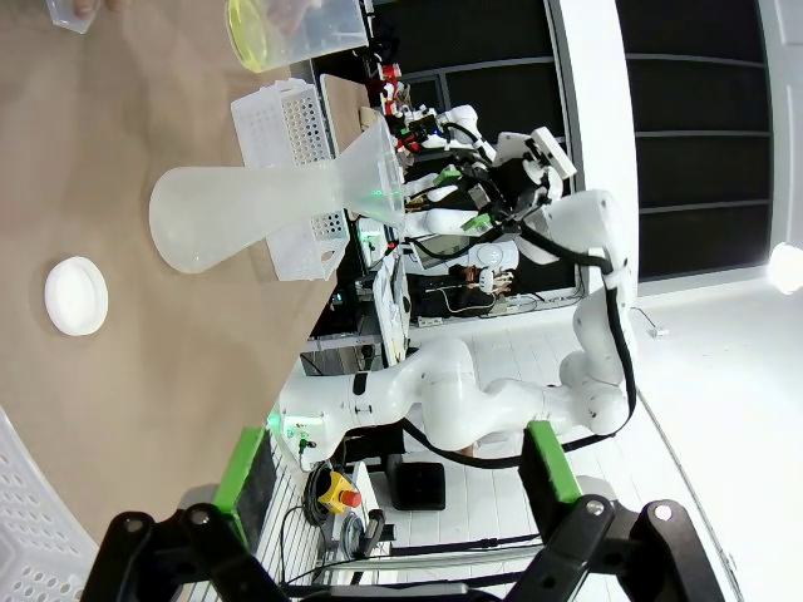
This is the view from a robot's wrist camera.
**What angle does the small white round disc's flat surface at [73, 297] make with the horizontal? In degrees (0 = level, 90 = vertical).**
3 degrees

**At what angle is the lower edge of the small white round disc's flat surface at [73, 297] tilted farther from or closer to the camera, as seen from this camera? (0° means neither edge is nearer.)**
9 degrees closer

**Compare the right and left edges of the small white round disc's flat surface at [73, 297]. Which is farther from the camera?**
Right

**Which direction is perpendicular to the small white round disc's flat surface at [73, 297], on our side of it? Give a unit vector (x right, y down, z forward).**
(0.98, -0.11, -0.16)

